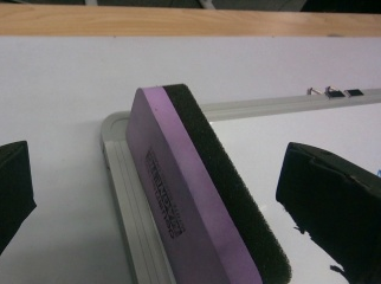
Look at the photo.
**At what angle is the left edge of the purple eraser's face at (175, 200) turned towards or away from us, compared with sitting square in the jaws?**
Away by 69 deg

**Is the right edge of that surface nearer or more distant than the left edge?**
Nearer

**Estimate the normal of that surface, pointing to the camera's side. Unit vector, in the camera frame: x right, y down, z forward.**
[-0.83, 0.14, -0.53]

